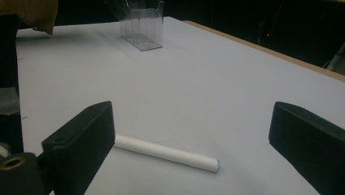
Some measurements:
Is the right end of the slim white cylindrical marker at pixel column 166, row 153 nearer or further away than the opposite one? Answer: Nearer
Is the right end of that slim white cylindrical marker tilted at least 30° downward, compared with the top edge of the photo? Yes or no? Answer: No
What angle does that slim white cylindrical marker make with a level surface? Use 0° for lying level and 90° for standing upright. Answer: 0°
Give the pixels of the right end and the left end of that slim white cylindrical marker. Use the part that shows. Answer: column 218, row 167 and column 114, row 139
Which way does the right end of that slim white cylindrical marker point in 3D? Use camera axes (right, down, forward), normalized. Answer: [0.96, 0.20, -0.17]
